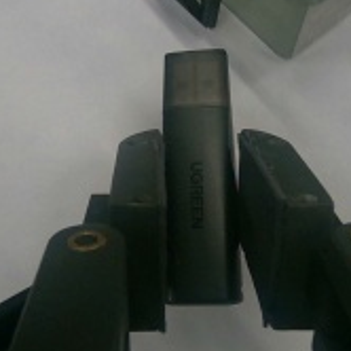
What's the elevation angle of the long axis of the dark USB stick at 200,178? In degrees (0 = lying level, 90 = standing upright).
4 degrees
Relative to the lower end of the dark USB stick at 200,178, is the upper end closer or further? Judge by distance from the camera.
Further
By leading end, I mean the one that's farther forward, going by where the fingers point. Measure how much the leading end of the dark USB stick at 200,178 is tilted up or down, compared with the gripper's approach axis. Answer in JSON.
{"direction": "up", "degrees": 50}
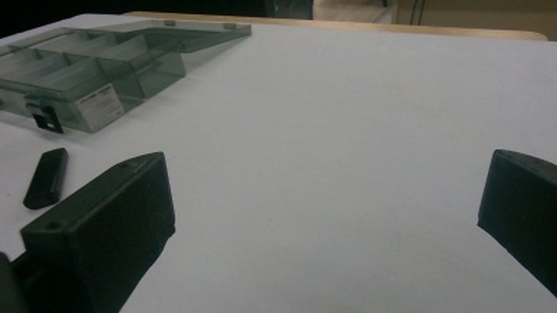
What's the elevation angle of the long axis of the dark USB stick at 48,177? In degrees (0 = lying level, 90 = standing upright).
0 degrees
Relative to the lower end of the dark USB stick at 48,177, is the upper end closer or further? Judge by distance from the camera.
Further
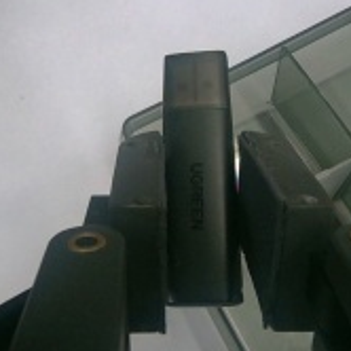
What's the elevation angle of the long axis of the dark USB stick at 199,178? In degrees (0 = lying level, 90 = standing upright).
7 degrees
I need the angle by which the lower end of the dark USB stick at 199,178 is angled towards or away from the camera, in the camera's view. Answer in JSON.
{"direction": "towards", "degrees": 15}
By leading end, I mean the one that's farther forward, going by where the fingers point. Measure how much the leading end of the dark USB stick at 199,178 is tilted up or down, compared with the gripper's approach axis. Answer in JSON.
{"direction": "up", "degrees": 58}
